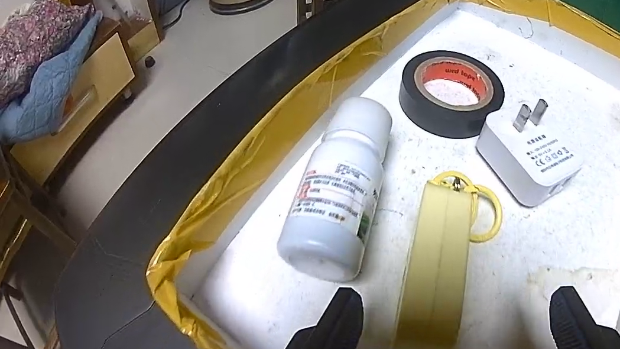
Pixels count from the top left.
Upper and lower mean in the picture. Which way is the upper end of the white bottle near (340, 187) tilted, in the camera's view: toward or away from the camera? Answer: away
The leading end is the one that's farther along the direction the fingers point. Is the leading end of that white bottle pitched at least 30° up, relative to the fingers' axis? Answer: yes
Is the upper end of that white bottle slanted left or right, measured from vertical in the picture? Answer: right
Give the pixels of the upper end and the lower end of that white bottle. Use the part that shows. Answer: (371, 99) and (315, 278)
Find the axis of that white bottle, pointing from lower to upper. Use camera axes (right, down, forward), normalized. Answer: [0.31, -0.80, 0.51]
